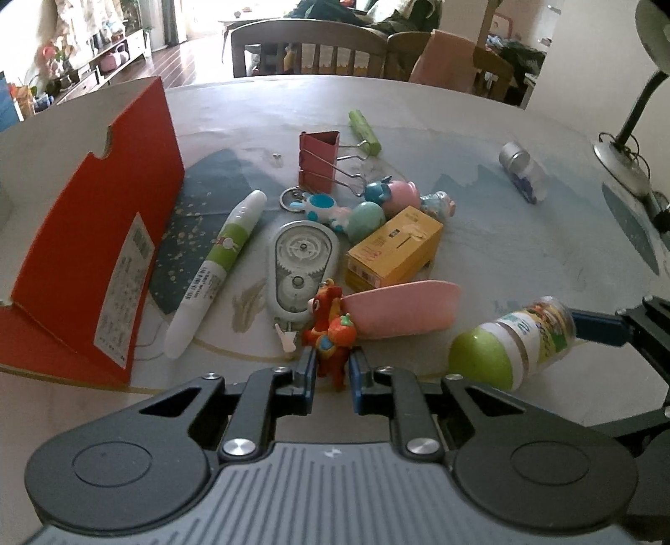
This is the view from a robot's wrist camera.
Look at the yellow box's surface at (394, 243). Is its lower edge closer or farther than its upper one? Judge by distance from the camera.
Closer

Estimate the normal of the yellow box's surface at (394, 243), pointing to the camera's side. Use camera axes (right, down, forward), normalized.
[0.03, -0.63, -0.77]

